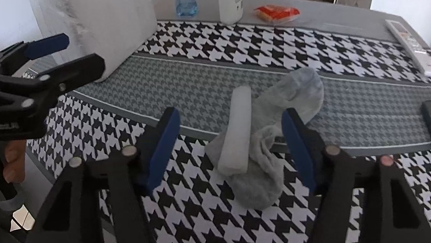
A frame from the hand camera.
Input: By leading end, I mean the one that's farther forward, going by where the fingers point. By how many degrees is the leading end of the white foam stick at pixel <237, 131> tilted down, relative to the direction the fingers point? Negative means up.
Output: -9
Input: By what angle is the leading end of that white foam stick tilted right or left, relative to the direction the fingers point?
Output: 7° right
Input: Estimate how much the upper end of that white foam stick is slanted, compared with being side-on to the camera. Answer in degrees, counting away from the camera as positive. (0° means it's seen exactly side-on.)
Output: 48
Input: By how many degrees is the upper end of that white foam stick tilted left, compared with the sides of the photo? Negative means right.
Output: -8
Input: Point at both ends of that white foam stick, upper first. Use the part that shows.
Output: <243, 85> and <231, 176>
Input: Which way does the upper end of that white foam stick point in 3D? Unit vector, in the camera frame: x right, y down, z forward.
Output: [0.18, -0.66, 0.73]
